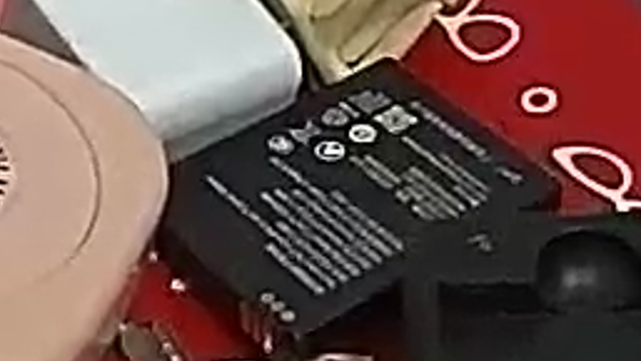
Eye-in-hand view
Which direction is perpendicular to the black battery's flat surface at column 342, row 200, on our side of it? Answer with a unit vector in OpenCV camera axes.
[0.02, -0.76, -0.64]

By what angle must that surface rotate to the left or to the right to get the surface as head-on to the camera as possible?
Turn it to the left by 3 deg.

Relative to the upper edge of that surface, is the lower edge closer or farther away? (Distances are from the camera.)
Closer.

